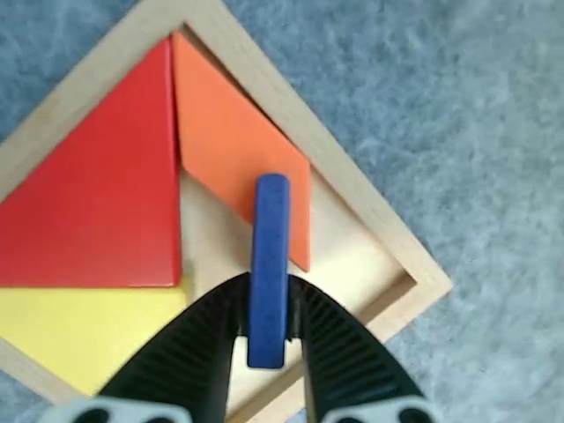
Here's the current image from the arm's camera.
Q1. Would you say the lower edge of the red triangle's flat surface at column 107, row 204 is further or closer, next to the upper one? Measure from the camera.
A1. further

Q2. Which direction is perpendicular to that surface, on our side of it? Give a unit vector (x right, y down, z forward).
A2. (0.07, 0.29, -0.95)

